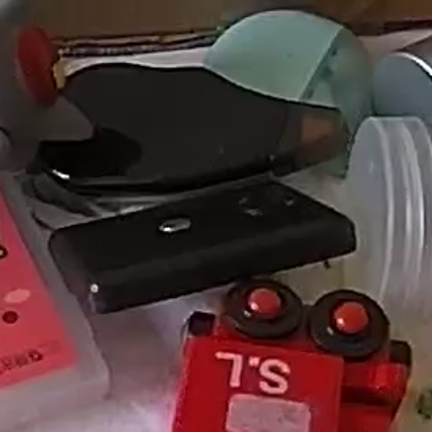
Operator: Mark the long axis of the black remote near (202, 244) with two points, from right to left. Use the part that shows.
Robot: (350, 208) and (55, 280)
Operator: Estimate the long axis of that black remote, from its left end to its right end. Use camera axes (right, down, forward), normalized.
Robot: [0.94, -0.22, 0.25]
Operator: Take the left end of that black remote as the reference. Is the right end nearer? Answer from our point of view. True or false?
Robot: false
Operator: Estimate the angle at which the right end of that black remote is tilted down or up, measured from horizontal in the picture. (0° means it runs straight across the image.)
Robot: up by 14 degrees
